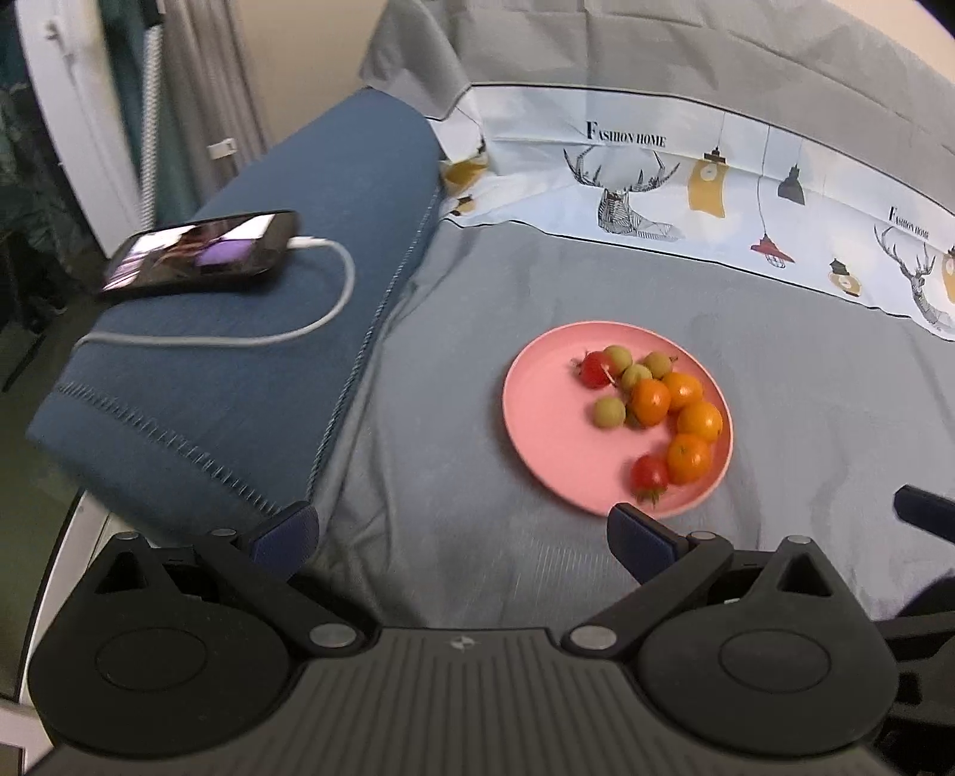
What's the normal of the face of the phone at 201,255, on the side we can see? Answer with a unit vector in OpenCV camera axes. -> [0.08, -0.59, -0.80]
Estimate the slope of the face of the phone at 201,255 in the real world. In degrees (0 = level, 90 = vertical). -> 6°
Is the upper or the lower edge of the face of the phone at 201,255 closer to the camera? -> lower
